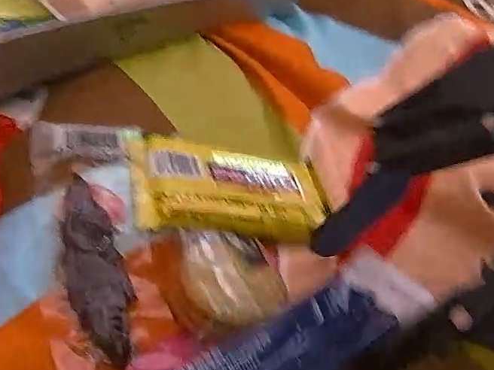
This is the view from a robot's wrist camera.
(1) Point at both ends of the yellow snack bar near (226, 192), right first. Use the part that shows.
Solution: (327, 209) and (125, 178)
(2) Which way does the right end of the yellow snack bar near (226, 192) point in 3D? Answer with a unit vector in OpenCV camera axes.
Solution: [0.88, 0.14, 0.45]
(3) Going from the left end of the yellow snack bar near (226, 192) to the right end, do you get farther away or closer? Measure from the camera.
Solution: farther away
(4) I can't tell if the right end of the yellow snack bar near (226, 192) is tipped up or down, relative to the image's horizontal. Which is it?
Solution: down
